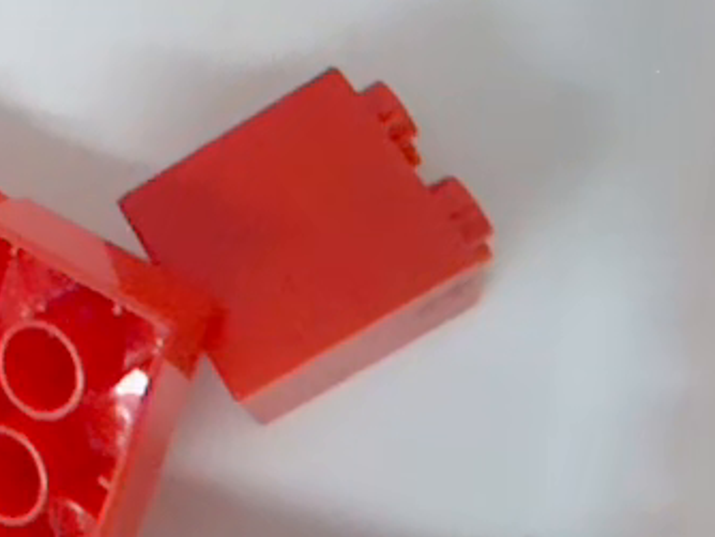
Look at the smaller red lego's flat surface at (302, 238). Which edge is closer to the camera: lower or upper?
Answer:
lower
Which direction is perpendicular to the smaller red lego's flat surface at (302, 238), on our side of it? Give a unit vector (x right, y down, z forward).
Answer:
x=-0.06, y=-0.17, z=-0.98
